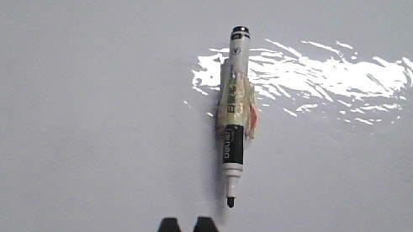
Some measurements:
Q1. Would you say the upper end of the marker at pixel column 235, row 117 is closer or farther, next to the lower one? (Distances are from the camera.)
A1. farther

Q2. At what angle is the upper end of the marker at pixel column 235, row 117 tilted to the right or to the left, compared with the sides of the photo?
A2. 3 deg to the right

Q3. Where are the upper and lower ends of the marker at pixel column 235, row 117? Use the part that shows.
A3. column 239, row 26 and column 230, row 207

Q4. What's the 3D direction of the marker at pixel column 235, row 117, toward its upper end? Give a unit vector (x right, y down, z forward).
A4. [0.07, -0.95, 0.32]

